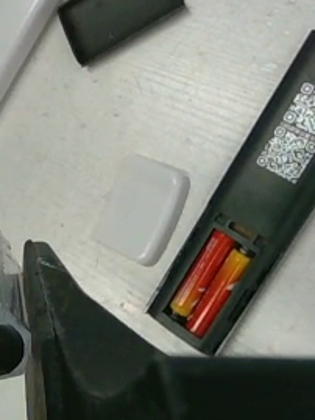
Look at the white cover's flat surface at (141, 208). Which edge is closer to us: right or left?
the right edge

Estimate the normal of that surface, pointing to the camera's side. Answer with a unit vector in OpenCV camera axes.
[-0.40, -0.11, -0.91]

